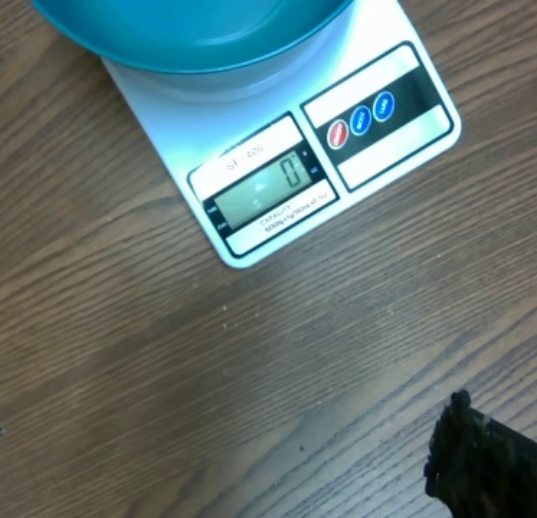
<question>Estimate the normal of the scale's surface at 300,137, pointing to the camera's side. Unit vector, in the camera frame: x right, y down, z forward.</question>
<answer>(0.10, 0.13, -0.99)</answer>
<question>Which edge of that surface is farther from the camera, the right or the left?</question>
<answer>The right edge</answer>
